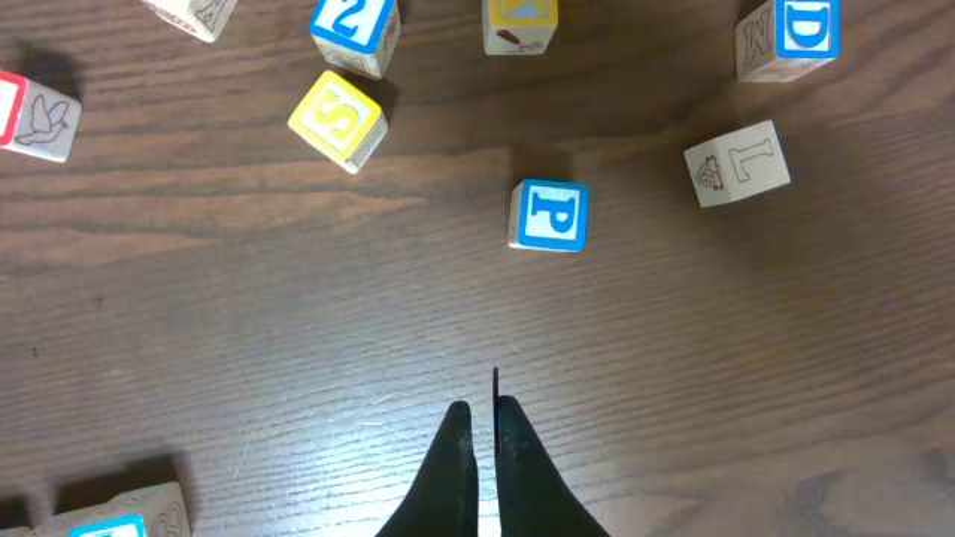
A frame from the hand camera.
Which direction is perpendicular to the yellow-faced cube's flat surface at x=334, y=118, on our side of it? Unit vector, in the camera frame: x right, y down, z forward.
[0.08, 0.00, -1.00]
